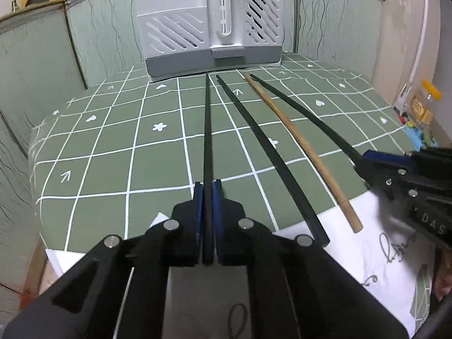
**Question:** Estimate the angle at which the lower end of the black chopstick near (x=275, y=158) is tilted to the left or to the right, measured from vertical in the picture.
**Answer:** to the right by 33°

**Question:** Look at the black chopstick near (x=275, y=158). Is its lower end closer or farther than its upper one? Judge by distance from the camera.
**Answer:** closer

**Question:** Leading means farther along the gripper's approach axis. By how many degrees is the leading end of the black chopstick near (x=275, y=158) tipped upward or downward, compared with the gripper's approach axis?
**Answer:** upward by 26°

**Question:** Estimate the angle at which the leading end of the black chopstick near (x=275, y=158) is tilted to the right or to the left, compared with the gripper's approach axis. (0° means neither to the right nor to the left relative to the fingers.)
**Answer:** to the left by 14°

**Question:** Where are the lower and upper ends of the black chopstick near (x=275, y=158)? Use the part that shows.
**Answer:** (x=325, y=246) and (x=215, y=75)

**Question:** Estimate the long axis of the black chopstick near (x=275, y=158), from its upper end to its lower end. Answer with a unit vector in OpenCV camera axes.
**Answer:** x=0.30, y=0.74, z=-0.60

